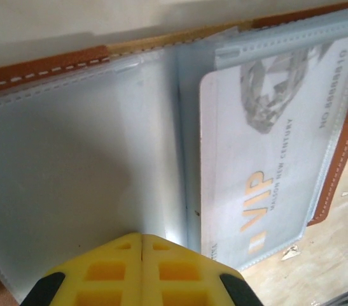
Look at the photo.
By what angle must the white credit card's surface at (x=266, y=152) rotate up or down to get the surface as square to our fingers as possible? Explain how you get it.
Normal (right, down, forward): x=0.46, y=0.43, z=-0.77
Fingers: x=-0.11, y=-0.43, z=0.90
Result: Turn it 2 degrees up

